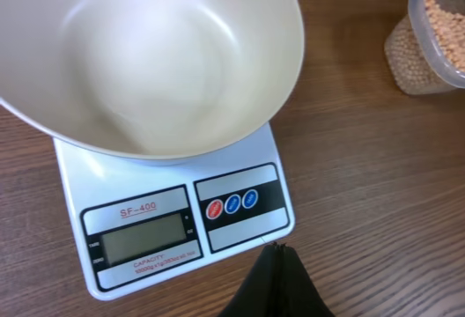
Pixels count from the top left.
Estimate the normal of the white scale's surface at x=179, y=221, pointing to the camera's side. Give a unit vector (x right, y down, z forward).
x=0.23, y=-0.12, z=-0.97
